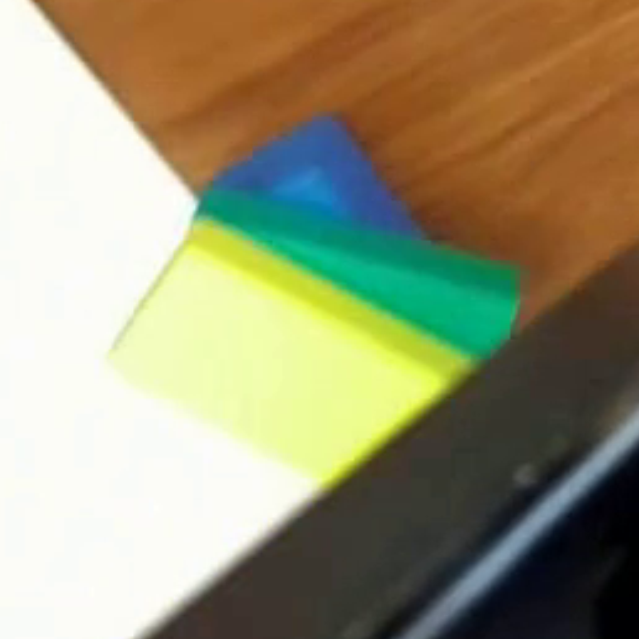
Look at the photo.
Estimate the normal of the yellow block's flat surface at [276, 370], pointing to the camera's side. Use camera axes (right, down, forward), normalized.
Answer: [-0.16, 0.43, -0.89]
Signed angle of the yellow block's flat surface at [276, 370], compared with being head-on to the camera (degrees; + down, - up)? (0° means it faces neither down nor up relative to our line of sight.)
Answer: 28
